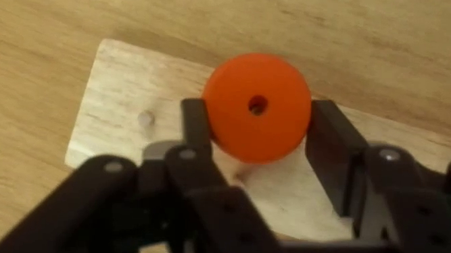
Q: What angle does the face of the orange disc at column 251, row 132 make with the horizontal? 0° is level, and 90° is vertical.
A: 4°.
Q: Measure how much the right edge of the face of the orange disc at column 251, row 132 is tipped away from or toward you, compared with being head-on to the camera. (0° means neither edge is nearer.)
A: Away from me by 7°.
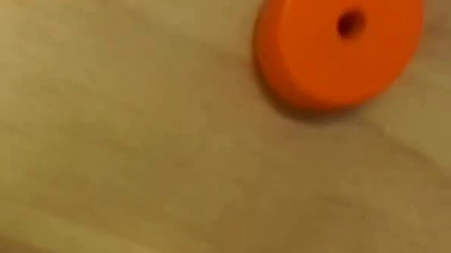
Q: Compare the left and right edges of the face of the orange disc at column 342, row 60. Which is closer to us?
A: The left edge.
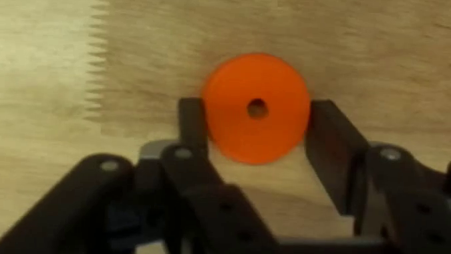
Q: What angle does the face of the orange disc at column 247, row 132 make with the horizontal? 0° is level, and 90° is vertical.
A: 4°.
